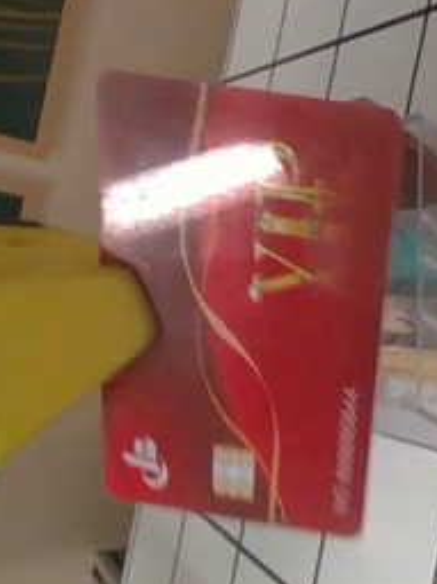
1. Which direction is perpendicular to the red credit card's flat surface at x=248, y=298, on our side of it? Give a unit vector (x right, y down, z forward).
[-0.35, 0.25, -0.90]
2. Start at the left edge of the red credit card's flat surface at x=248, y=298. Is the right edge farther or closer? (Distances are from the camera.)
closer
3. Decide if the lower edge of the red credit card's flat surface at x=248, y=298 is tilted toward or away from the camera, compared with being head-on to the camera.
away from the camera
